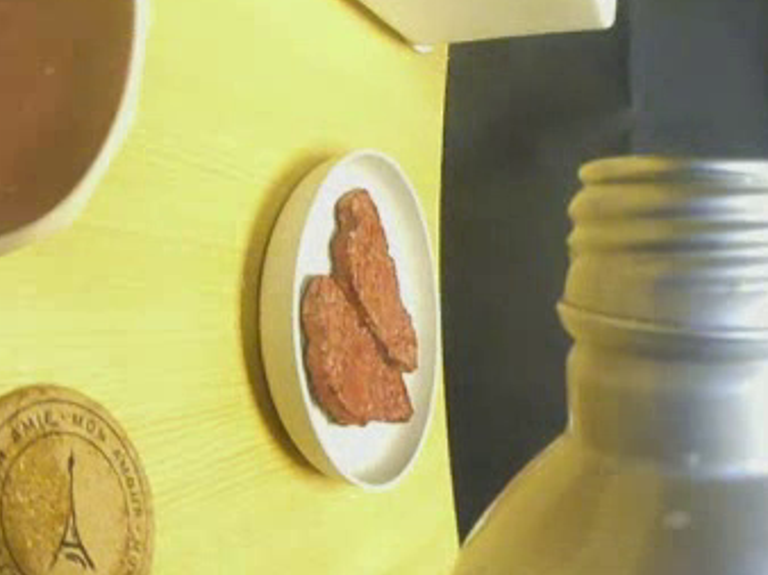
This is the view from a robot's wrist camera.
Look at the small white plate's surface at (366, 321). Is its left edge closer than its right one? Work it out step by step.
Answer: Normal (right, down, forward): x=0.90, y=-0.16, z=-0.42
Result: yes
